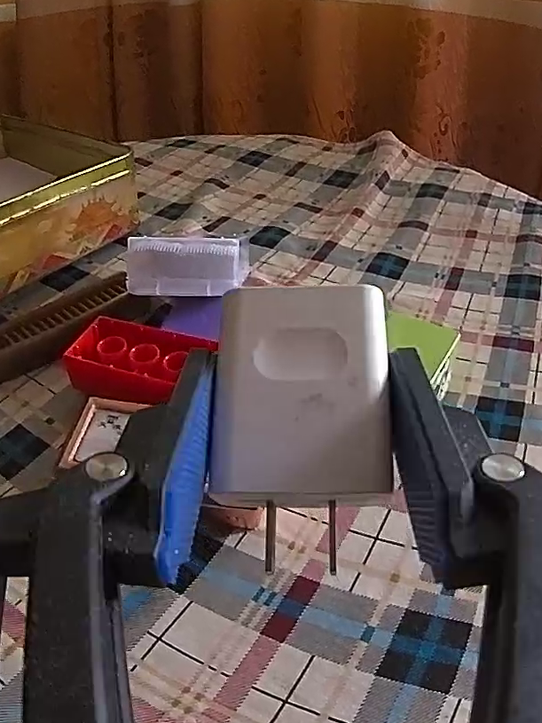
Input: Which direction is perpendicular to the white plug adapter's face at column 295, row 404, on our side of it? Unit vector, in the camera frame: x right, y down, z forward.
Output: x=-0.08, y=-0.35, z=-0.93
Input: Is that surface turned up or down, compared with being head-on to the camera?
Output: Up
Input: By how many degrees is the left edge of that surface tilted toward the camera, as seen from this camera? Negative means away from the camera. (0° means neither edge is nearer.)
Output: -2
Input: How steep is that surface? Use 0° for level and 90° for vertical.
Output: 30°
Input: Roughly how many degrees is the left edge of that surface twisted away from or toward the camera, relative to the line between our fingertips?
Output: Away from the camera by 2°
